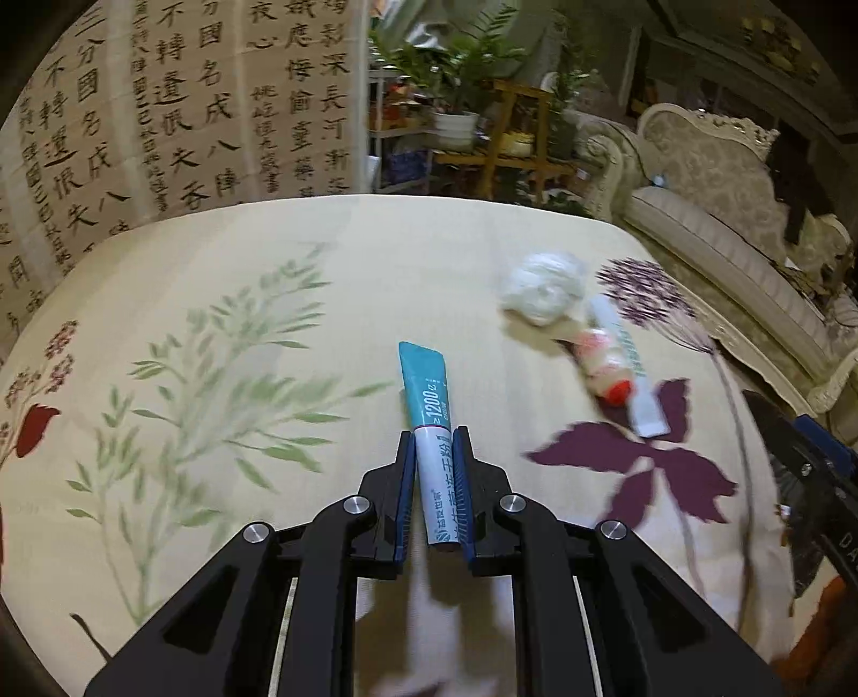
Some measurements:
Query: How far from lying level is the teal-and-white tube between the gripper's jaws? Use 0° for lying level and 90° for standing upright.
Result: 10 degrees
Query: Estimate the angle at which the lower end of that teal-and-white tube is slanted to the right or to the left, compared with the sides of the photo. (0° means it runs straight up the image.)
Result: right by 7 degrees
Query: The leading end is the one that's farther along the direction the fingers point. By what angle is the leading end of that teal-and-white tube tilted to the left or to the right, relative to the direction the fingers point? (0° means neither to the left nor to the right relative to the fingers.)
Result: left by 6 degrees
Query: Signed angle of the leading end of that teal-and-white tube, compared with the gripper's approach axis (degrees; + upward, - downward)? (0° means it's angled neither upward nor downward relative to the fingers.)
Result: 24
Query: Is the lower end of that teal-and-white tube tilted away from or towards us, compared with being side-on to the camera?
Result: towards
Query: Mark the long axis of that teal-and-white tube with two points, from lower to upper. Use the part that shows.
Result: (444,544) and (419,339)
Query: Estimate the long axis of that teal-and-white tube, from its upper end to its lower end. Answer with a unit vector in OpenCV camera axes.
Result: x=0.09, y=0.61, z=-0.79
